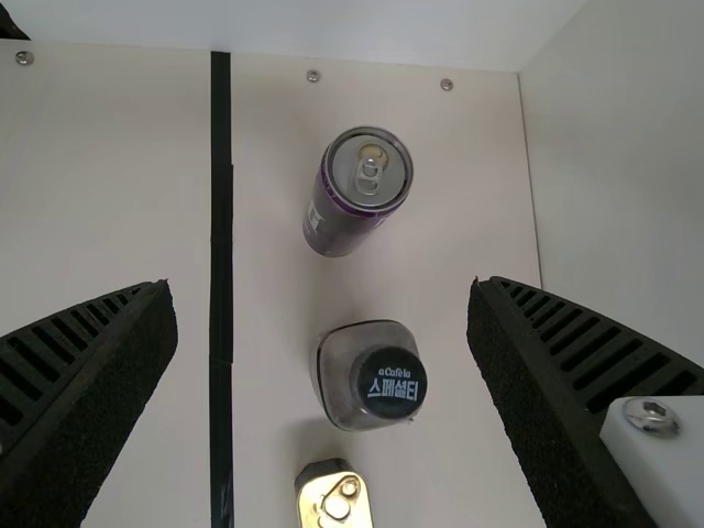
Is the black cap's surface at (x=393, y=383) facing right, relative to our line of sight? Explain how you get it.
Normal (right, down, forward): [0.18, -0.15, -0.97]
Result: yes
